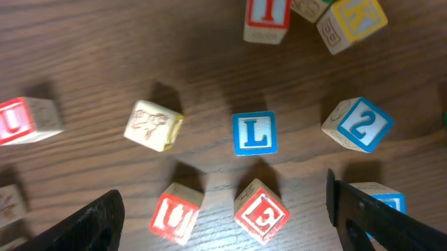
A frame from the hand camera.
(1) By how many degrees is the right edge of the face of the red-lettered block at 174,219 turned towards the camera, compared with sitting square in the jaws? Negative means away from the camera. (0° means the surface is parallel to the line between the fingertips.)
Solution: 2
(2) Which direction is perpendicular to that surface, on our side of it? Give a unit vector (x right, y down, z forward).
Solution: x=-0.04, y=-0.01, z=-1.00
